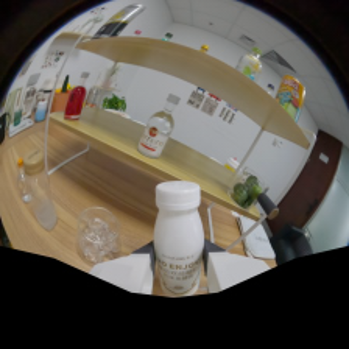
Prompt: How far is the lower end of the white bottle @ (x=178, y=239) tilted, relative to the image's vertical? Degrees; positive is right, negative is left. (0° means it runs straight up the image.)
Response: 2

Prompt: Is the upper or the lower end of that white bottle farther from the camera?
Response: Lower

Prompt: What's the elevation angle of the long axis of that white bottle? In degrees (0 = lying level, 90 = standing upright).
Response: 53°

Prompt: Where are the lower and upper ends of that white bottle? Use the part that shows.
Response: (x=181, y=295) and (x=176, y=181)

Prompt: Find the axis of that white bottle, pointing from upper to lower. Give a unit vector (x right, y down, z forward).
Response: [0.04, 1.00, 0.08]

